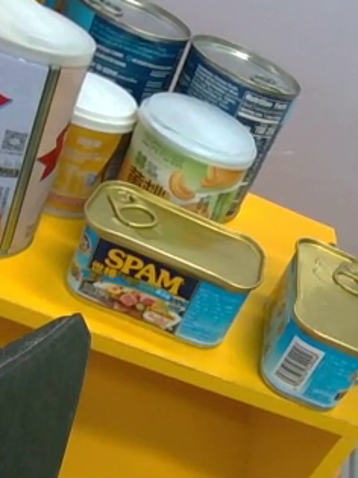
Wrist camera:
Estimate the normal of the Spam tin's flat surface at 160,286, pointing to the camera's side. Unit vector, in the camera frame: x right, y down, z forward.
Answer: x=-0.16, y=0.45, z=-0.88
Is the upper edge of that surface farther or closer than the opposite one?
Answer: Closer
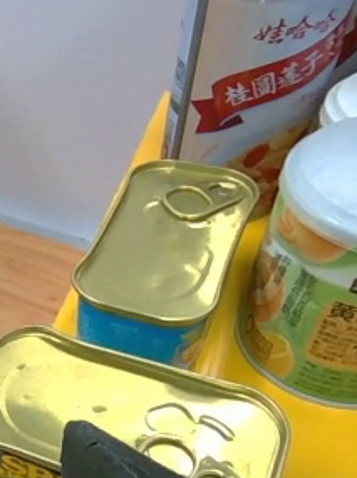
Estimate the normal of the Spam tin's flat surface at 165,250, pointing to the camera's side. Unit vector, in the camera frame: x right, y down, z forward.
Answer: x=0.10, y=-0.77, z=-0.62
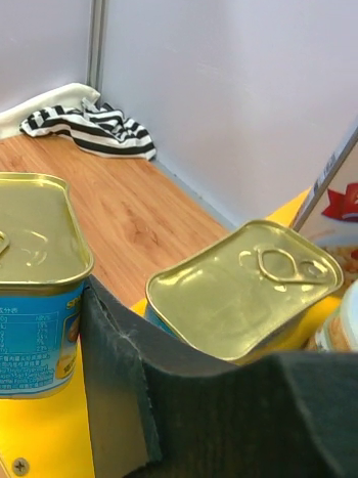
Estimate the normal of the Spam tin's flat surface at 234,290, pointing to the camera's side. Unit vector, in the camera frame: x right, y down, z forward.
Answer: x=0.20, y=-0.68, z=-0.70
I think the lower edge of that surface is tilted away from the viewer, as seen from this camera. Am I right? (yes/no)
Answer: No
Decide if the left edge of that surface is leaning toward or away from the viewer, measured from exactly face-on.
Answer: Toward
